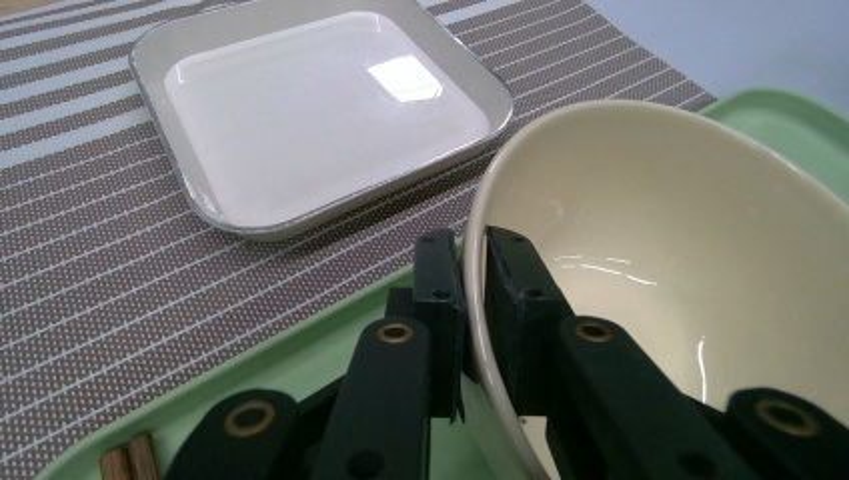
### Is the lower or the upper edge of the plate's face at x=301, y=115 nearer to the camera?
the lower edge

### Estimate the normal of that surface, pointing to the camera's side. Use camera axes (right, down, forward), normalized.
x=0.06, y=-0.54, z=-0.84

